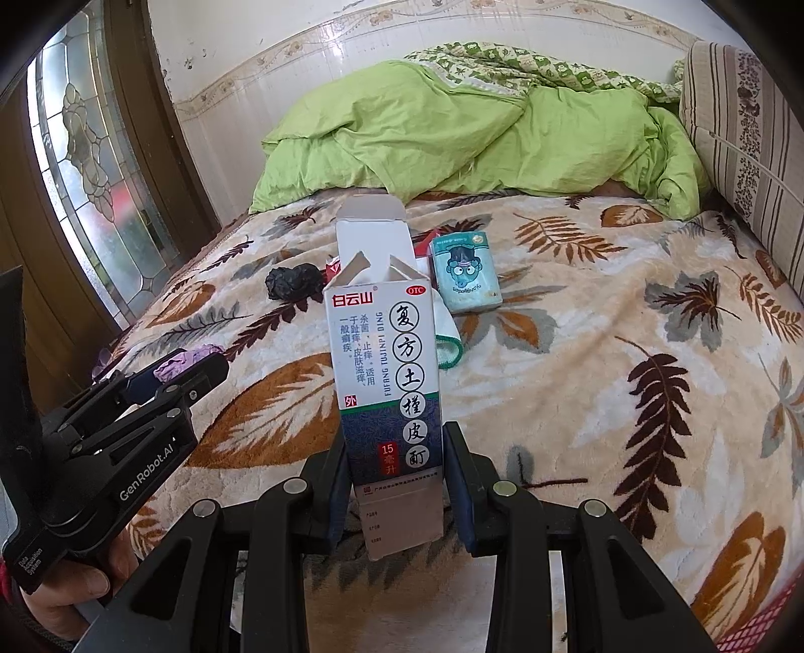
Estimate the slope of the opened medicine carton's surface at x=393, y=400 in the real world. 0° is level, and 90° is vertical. 58°.
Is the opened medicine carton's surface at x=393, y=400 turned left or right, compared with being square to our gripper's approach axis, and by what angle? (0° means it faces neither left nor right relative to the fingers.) Right by 14°.
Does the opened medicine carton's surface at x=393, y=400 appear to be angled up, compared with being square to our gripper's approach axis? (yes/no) Yes.
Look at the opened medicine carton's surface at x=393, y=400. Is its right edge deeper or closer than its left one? Deeper.
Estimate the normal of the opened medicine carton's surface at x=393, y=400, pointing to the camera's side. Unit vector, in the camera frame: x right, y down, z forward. x=0.25, y=0.04, z=-0.97
